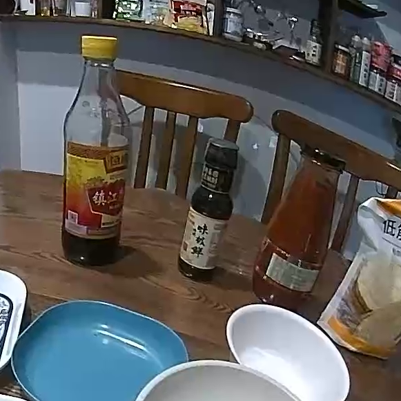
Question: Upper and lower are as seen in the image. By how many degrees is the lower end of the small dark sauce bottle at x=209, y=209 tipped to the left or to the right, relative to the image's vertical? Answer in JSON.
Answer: {"direction": "left", "degrees": 13}

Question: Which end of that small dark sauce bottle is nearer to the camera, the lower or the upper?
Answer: the upper end

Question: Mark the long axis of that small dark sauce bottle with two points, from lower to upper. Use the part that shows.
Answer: x=191, y=278 and x=224, y=139

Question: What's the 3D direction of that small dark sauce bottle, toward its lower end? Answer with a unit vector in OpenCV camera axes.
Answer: x=-0.25, y=0.93, z=0.26

